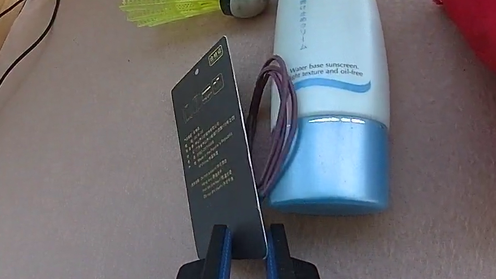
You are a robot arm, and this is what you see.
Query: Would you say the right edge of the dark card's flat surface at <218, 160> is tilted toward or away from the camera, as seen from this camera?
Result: toward the camera
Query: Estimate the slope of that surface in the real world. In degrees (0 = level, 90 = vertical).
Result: 26°
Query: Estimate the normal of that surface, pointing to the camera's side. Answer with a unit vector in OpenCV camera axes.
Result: [-0.75, -0.12, -0.65]
